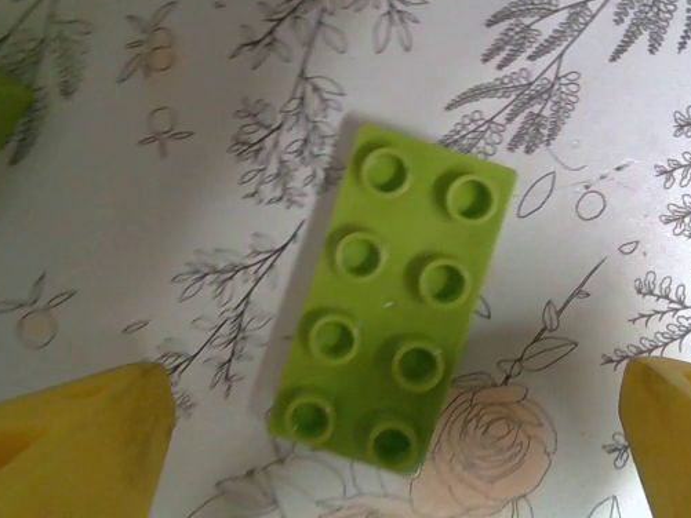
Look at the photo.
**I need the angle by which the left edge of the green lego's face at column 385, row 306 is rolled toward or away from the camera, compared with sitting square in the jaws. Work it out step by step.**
Normal (right, down, forward): (-0.10, 0.15, -0.98)
Line between the fingertips: (1.00, -0.01, -0.09)
Result: away from the camera by 1 deg

